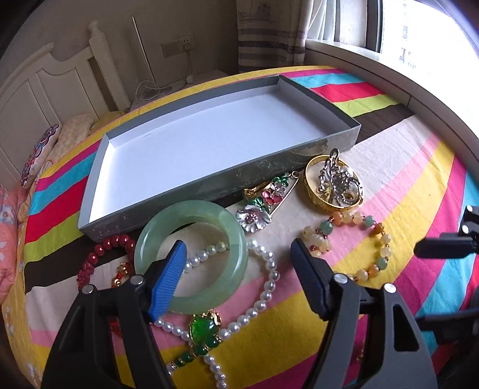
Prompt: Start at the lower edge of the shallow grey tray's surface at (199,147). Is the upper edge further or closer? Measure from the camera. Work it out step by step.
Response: Normal (right, down, forward): [-0.10, -0.58, -0.81]
Result: further

